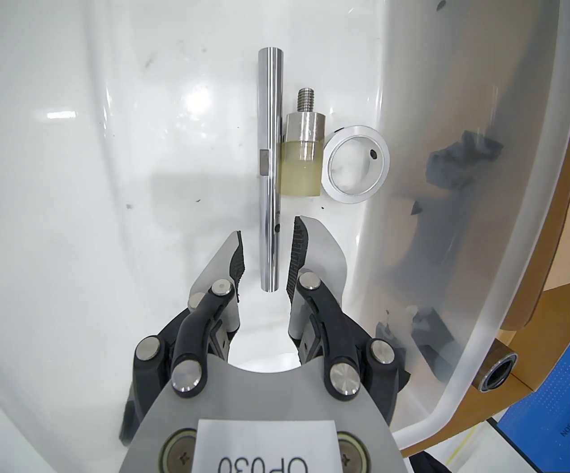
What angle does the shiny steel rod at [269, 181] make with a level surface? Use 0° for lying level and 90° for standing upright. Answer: 1°
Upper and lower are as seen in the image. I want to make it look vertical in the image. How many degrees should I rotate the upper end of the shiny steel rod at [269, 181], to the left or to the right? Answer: 0°
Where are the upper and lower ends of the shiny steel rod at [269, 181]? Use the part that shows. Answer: [268, 47] and [268, 291]
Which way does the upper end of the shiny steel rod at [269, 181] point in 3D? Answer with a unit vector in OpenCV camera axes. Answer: x=0.03, y=-0.94, z=-0.34
